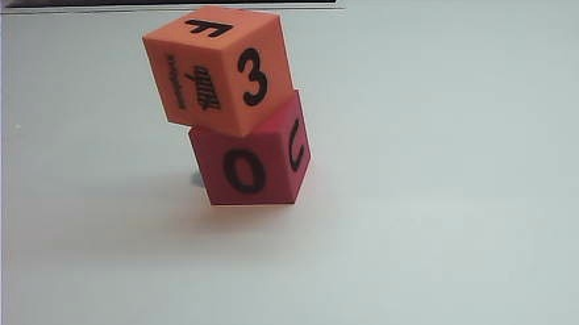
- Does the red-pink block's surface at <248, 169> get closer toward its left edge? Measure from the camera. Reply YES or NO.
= NO
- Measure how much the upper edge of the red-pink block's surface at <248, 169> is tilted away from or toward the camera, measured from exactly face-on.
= toward the camera by 37 degrees
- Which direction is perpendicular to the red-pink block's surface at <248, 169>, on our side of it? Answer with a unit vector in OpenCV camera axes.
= [-0.21, 0.57, -0.79]
